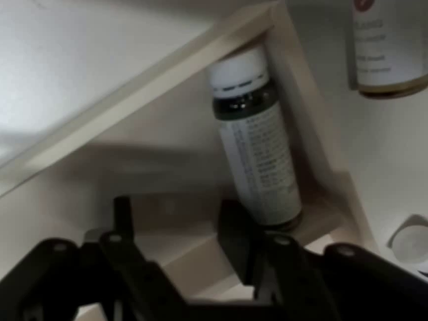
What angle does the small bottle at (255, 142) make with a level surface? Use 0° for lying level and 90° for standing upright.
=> 2 degrees
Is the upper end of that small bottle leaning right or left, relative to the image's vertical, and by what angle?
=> 15 degrees left
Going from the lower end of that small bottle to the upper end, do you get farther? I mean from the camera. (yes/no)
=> no
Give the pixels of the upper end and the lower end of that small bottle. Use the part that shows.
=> (231, 53) and (279, 231)
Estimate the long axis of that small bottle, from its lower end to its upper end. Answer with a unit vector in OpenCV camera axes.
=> (-0.27, -0.85, -0.46)
